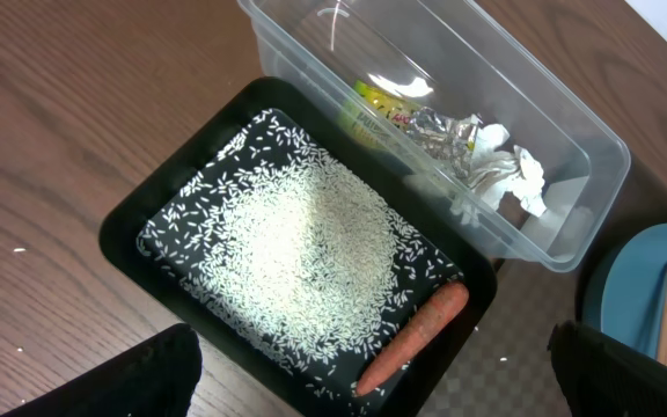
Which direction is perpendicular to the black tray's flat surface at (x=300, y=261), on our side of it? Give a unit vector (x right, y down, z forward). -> [0.14, -0.15, -0.98]
